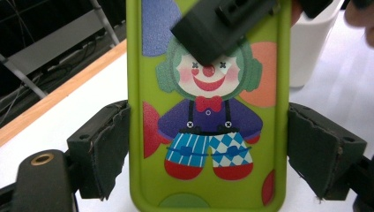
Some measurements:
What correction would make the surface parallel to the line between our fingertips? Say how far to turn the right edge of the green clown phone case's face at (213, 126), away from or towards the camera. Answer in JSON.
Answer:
{"turn": "away", "degrees": 2}
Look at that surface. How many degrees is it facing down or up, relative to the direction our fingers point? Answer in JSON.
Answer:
{"direction": "up", "degrees": 18}
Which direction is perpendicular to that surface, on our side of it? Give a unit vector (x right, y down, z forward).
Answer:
x=-0.04, y=-0.01, z=-1.00
